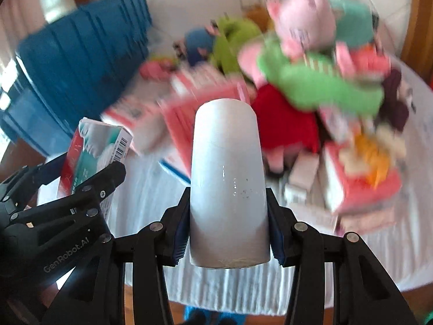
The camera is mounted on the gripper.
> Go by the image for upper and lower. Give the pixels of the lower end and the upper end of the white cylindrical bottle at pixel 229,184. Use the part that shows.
235,268 and 223,98
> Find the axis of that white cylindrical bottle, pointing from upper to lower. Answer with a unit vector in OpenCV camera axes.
(0.04, 0.93, -0.37)
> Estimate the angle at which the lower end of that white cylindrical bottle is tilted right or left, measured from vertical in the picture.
Right by 4°.
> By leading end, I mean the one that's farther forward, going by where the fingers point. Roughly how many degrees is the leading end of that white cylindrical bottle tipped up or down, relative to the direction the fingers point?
Up by 48°.
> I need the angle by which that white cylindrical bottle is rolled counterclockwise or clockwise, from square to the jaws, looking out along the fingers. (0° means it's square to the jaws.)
Counterclockwise by 5°.
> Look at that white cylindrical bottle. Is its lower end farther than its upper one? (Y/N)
N
